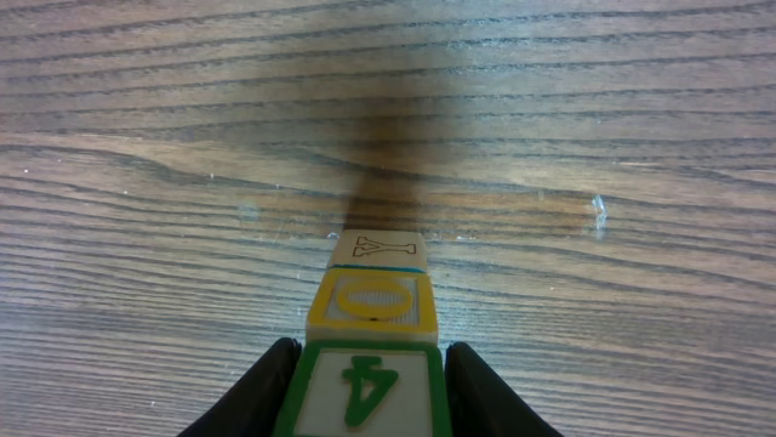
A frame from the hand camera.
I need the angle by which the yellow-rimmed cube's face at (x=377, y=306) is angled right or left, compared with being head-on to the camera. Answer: 3° right
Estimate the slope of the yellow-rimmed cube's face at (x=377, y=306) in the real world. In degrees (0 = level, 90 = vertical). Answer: 89°
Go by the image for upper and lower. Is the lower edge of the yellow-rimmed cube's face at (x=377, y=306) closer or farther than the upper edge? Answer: closer
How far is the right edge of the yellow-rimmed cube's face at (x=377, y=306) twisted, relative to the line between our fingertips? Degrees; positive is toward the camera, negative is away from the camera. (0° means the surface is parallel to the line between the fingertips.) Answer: -2
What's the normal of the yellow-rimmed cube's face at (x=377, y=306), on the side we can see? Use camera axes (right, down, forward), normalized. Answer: x=0.03, y=-0.95, z=-0.32
